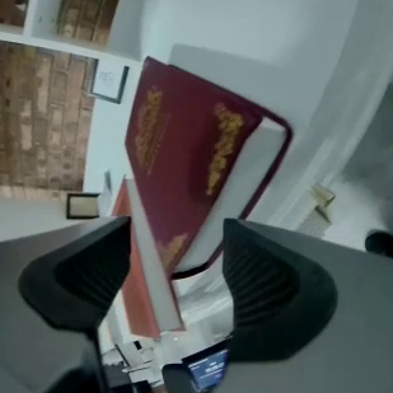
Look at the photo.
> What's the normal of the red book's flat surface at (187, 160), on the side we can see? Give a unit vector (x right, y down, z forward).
[-0.81, 0.06, -0.58]
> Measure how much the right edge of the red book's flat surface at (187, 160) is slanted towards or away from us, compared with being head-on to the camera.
towards by 57 degrees
